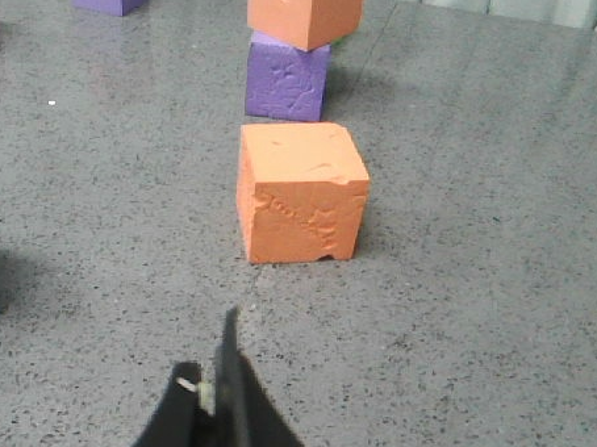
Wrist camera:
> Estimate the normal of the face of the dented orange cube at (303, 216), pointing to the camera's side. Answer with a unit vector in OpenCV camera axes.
[0.20, 0.63, -0.75]
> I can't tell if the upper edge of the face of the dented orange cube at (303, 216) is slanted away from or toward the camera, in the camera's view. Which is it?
Toward.
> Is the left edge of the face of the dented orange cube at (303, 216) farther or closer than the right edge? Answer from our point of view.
Closer.
